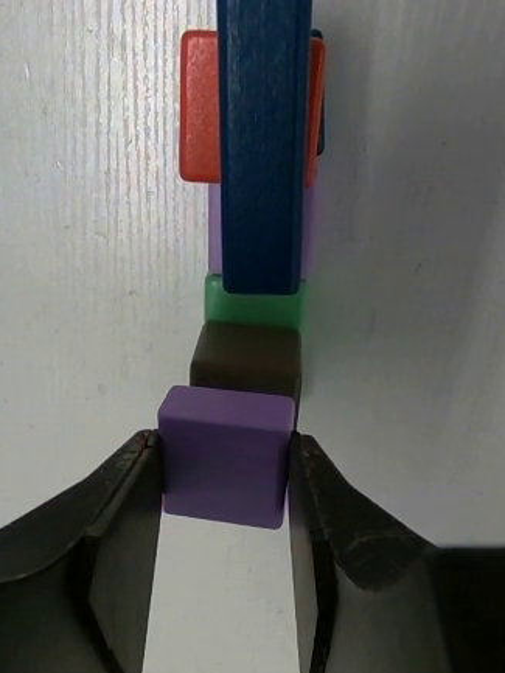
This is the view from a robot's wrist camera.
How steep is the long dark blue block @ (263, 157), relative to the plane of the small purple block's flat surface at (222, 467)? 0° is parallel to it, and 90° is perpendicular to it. 3 degrees
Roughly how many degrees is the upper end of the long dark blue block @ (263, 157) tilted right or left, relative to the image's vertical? 0 degrees
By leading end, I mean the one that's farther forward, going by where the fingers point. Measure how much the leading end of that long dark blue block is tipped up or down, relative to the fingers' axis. up by 66 degrees
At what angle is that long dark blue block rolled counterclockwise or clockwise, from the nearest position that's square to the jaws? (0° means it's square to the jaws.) counterclockwise by 1 degree
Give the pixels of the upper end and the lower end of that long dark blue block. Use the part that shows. (262, 0) and (263, 294)
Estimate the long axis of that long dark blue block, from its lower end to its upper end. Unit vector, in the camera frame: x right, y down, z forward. x=-0.01, y=-0.92, z=-0.39
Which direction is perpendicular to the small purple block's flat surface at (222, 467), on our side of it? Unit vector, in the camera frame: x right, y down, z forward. x=-0.14, y=0.43, z=-0.89
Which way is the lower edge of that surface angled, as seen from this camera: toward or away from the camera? away
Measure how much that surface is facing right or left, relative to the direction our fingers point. left by 8 degrees
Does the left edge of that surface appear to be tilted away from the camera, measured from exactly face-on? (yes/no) yes
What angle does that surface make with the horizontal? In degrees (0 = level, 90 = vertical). 6 degrees
